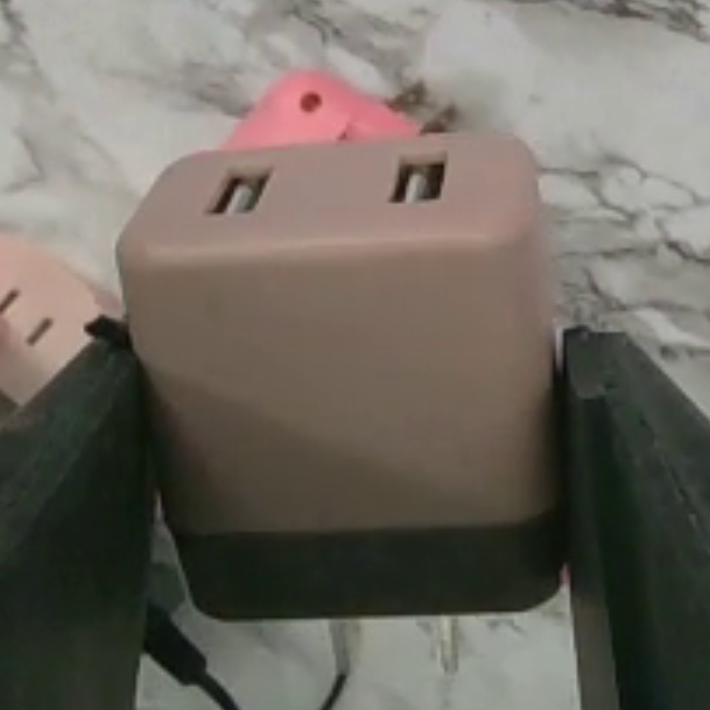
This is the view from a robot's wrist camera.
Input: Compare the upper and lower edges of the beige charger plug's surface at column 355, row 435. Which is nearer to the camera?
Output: the upper edge
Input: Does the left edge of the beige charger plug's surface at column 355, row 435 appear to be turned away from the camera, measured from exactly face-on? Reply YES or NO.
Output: YES
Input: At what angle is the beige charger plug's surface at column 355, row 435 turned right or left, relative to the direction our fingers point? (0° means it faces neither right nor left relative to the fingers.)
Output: left by 5 degrees
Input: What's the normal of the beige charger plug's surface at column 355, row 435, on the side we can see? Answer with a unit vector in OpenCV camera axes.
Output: x=-0.13, y=0.49, z=-0.86
